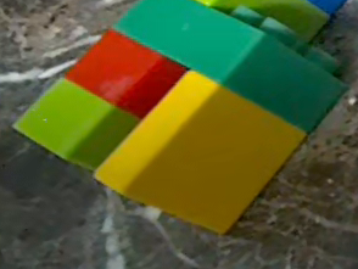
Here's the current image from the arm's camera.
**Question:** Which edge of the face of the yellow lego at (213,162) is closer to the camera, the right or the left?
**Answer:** The left edge.

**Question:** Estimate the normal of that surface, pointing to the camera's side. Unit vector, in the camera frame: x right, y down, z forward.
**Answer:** [0.39, 0.31, -0.87]

